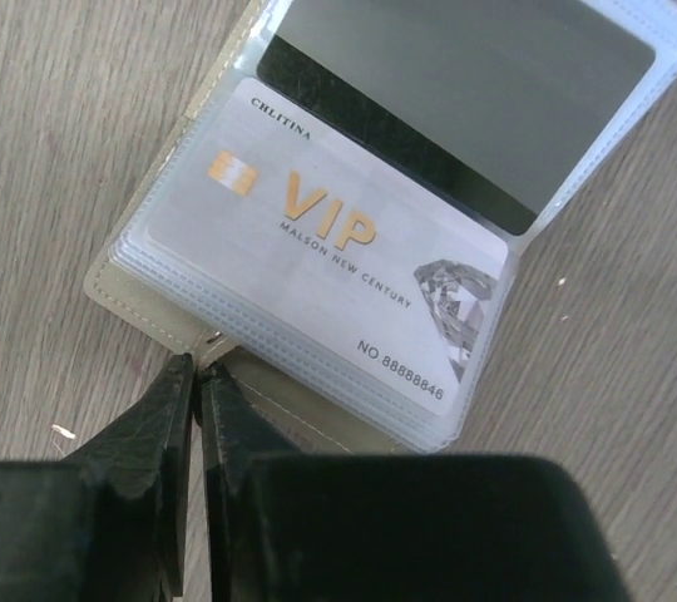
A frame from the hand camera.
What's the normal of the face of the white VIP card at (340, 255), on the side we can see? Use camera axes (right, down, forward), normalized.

[0.42, -0.14, -0.90]

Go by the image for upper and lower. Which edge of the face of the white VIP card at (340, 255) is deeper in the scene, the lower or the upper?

The upper edge

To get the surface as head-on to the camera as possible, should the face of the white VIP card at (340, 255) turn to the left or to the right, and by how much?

Turn it 25° to the left

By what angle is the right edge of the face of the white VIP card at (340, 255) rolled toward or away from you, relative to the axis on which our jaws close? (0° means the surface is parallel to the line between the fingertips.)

11° away from me

